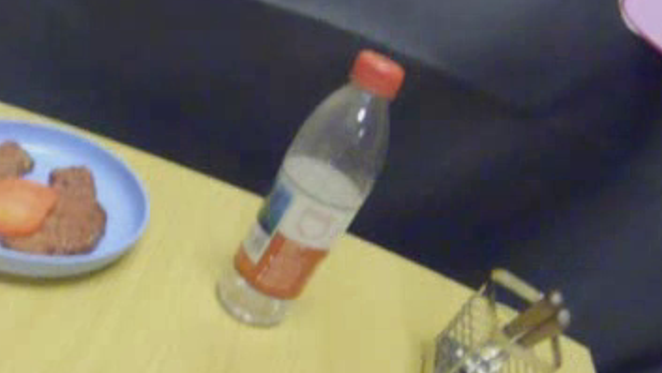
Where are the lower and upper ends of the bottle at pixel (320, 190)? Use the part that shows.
(235, 317) and (387, 57)
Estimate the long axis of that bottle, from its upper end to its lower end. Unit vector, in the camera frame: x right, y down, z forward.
[-0.48, 0.83, 0.28]
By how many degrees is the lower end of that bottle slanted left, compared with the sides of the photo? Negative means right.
30
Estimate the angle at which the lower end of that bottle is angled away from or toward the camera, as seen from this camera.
Away from the camera by 19 degrees
